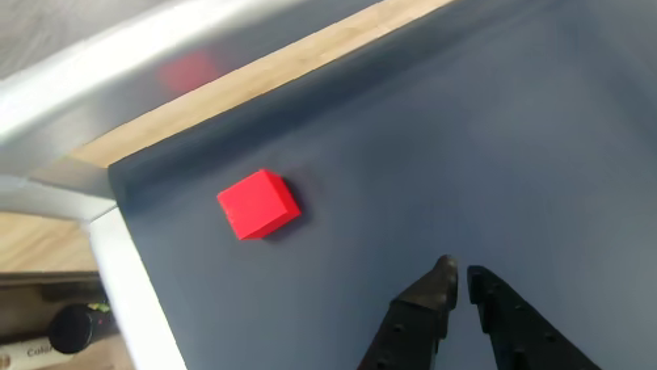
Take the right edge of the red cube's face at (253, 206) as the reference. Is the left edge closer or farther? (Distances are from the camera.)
farther
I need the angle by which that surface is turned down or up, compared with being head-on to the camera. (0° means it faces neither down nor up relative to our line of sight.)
up by 5°
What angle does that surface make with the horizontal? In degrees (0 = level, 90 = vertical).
4°
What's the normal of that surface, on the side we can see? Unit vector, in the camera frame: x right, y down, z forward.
x=-0.19, y=-0.14, z=-0.97
